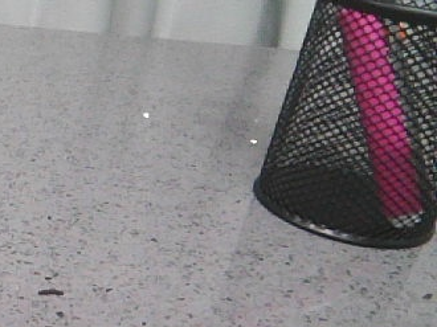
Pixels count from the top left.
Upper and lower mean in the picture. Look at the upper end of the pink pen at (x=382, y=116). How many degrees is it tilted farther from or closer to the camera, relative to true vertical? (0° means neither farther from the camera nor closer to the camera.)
farther from the camera by 1 degree

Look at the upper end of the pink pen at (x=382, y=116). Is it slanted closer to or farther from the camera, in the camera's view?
closer to the camera

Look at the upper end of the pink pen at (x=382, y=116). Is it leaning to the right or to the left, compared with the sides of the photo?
to the left

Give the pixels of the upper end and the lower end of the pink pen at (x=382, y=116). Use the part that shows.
(x=356, y=2) and (x=407, y=226)

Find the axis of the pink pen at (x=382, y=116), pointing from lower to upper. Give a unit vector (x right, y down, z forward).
[-0.30, -0.93, -0.20]

